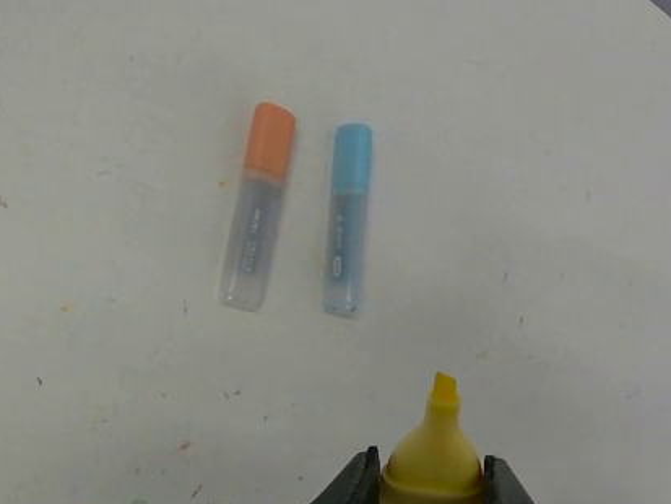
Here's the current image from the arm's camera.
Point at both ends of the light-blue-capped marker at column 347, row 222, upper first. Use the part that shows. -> column 354, row 123 and column 341, row 316
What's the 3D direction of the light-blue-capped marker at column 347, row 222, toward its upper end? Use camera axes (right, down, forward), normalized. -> [0.08, -0.98, 0.20]
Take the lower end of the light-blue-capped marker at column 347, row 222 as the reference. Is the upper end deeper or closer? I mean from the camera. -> Deeper
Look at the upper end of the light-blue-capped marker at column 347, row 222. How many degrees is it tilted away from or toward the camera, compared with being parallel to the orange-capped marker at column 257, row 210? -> 1° away from the camera
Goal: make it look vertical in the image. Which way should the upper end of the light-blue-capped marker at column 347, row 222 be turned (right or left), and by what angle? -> Turn it 4° left
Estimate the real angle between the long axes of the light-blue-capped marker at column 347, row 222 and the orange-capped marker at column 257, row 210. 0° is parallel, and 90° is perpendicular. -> 6°
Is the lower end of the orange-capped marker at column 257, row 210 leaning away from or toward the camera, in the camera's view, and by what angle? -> 12° toward the camera
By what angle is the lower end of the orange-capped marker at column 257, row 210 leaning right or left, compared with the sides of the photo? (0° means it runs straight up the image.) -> 11° left
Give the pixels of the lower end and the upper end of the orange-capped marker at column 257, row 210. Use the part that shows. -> column 238, row 309 and column 276, row 105
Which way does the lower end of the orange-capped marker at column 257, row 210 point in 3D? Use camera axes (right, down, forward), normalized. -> [-0.20, 0.96, -0.18]
